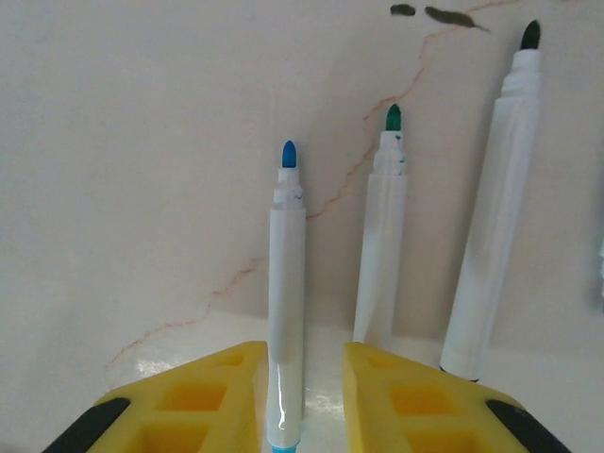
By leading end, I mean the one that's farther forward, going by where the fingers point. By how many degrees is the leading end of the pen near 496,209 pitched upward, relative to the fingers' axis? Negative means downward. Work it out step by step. Ends: upper 536,21; lower 459,375
Axis, lower to upper (right, down, forward): x=0.11, y=-0.98, z=-0.19
Fingers: x=0.01, y=-0.45, z=0.89
Result: 74
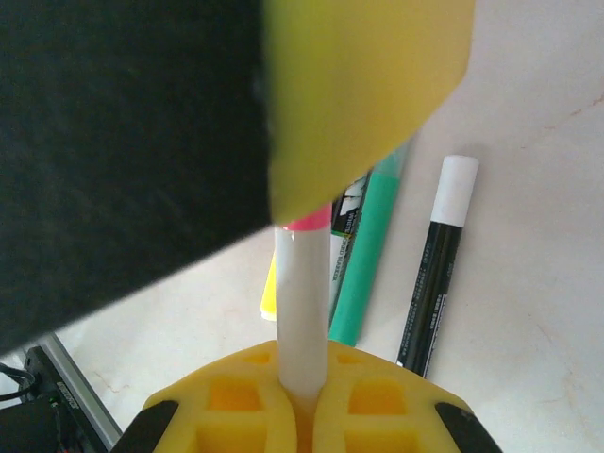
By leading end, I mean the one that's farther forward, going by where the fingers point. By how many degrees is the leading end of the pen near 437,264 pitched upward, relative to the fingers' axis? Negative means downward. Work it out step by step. Ends: upper 462,156; lower 411,372
Axis, lower to upper (right, down, forward): x=0.21, y=-0.98, z=-0.06
Fingers: x=0.01, y=-0.45, z=0.89
Result: 67
